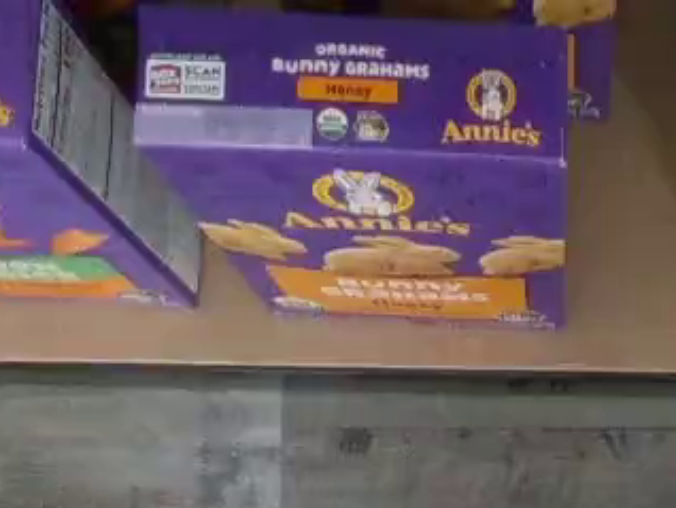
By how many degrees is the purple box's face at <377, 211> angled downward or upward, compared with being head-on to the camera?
Down by 69°
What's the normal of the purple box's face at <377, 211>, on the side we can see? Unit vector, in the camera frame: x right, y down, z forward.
[-0.07, 0.94, -0.32]
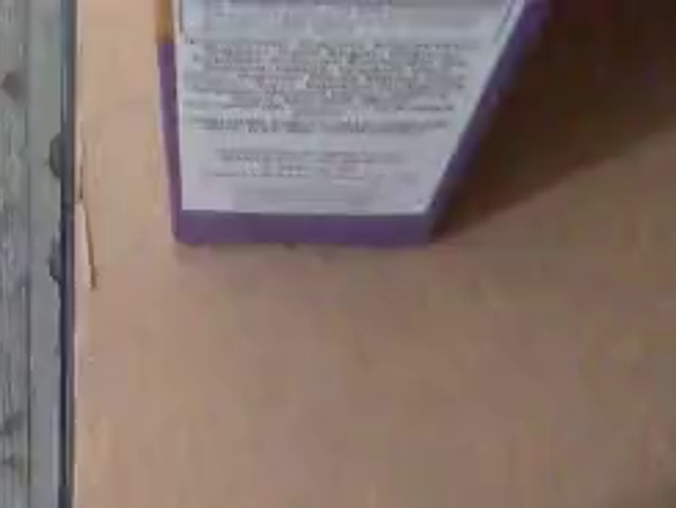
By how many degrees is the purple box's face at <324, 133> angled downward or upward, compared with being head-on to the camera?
Down by 72°
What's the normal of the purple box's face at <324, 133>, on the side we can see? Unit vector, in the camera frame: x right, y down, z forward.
[-0.01, 0.97, -0.24]
